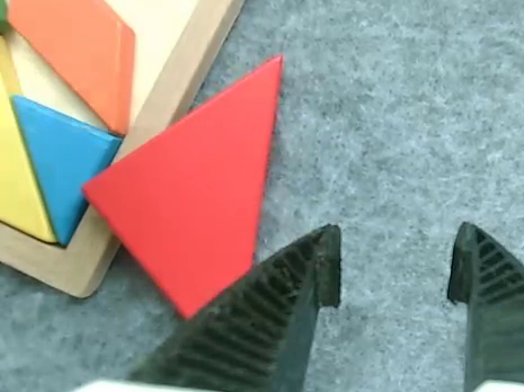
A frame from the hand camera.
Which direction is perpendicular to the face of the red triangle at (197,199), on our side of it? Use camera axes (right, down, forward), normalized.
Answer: (-0.01, -0.02, -1.00)
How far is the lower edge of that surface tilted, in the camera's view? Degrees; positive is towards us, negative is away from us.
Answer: 1
